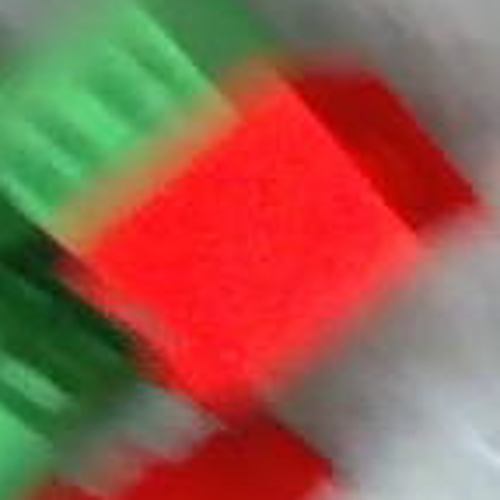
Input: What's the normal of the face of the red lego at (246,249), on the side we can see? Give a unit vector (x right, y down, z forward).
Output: (-0.44, 0.14, -0.89)
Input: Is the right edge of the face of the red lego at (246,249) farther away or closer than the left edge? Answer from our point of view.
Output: Closer.
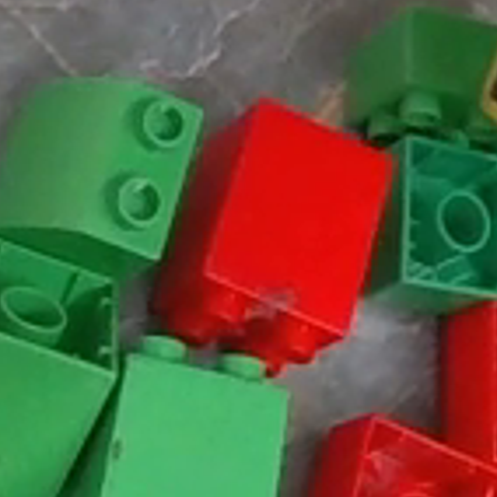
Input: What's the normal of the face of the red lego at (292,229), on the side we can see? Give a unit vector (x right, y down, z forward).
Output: (0.37, -0.22, -0.90)
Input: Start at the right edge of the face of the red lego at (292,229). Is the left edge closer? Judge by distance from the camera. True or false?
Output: True.
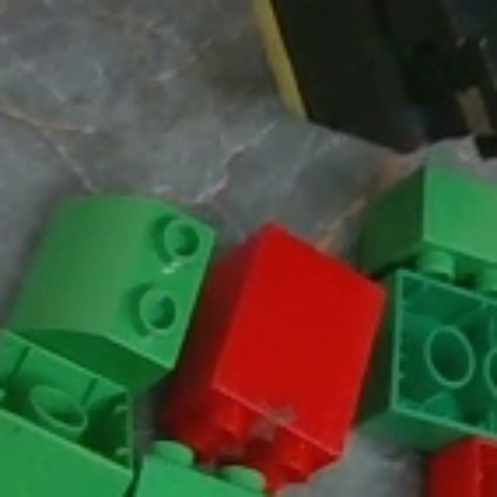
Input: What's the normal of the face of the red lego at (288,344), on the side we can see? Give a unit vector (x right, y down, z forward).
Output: (0.40, -0.31, -0.86)
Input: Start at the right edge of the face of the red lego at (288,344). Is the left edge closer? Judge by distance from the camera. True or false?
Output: True.
